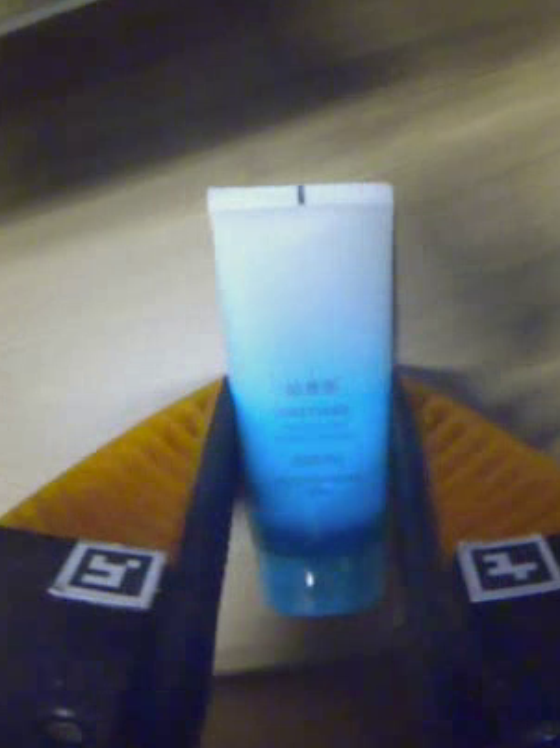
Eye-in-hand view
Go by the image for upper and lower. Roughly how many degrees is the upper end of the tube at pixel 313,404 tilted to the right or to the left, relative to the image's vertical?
left by 3 degrees
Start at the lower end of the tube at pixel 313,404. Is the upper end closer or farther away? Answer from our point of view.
closer
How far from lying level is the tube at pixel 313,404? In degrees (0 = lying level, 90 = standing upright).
15 degrees
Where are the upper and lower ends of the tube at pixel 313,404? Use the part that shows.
303,184 and 325,618
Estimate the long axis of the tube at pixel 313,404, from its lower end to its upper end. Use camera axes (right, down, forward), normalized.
(-0.05, -0.93, -0.36)
